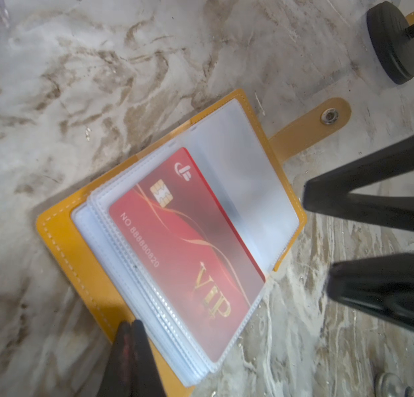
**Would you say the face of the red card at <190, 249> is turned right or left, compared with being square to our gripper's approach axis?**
Right.

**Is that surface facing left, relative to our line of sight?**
No.

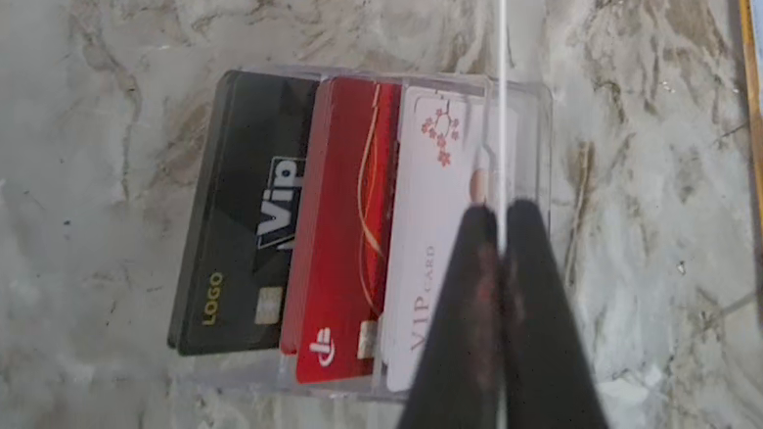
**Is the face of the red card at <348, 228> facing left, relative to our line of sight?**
No.

